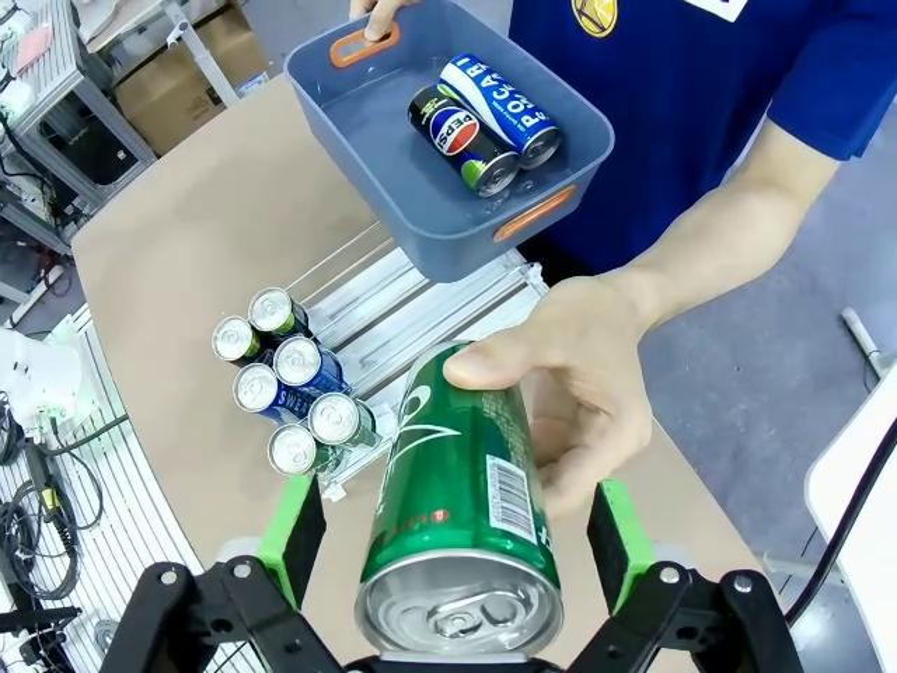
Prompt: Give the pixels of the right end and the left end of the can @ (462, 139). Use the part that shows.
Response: (509, 183) and (415, 96)

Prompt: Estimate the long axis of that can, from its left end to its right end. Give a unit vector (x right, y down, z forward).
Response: (0.64, 0.74, -0.19)

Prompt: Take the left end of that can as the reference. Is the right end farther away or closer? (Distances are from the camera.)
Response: closer

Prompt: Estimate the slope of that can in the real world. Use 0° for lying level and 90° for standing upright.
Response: 4°

